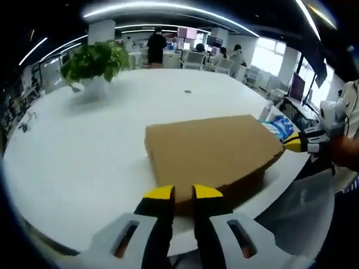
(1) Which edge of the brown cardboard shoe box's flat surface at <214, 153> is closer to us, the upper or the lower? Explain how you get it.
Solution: Normal (right, down, forward): [0.12, -0.74, -0.66]
Result: lower
